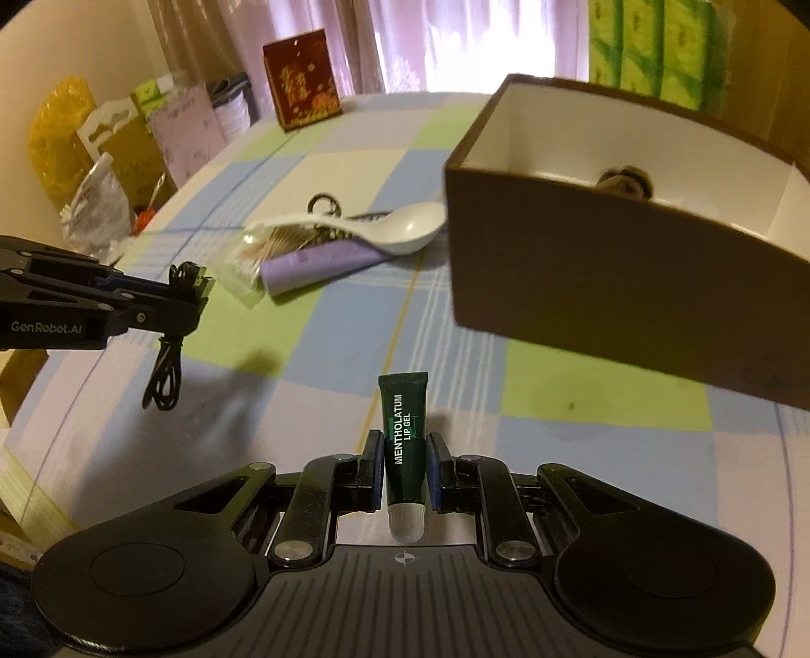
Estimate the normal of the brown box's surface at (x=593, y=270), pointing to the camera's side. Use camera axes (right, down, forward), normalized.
(-0.35, 0.74, -0.57)
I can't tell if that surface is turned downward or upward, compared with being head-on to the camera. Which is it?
Downward
